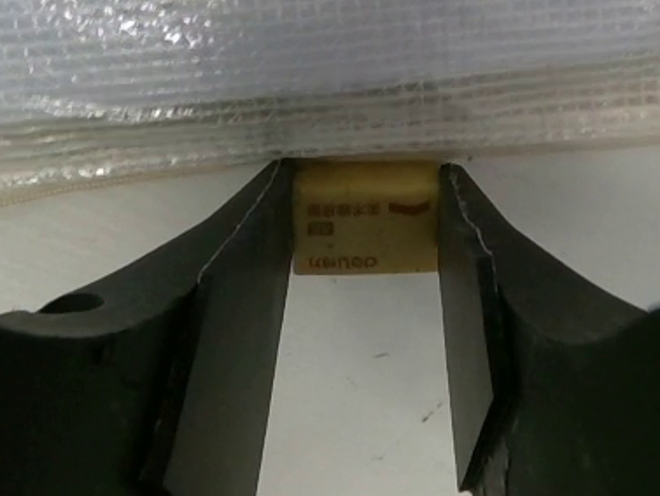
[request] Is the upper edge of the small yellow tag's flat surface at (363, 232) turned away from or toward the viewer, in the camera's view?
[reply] Toward the viewer.
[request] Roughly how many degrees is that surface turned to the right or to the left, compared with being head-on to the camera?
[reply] 0 degrees.
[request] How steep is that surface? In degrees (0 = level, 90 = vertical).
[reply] 5 degrees.
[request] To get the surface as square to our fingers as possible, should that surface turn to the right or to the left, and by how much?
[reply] Turn it to the left by 3 degrees.
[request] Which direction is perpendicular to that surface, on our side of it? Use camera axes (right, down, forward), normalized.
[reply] [-0.04, 0.55, -0.83]
